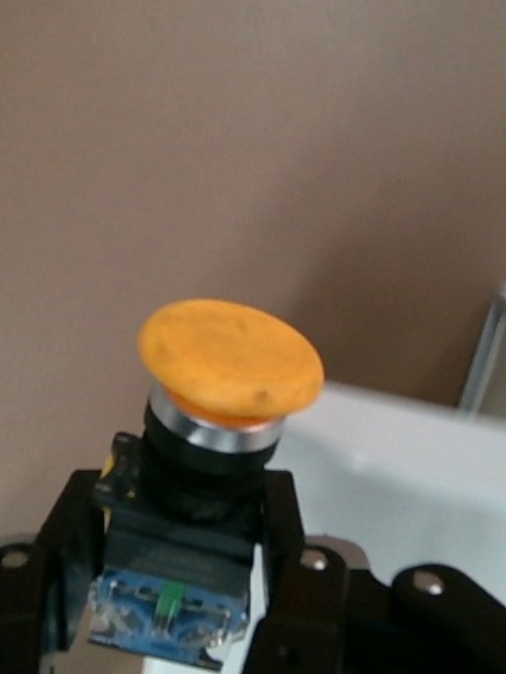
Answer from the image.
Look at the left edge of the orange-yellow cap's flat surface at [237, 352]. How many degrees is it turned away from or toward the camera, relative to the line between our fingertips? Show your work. Normal (right, down, forward): (0.17, -0.80, -0.57)
Line between the fingertips: (1.00, -0.02, 0.04)
Result: 9° toward
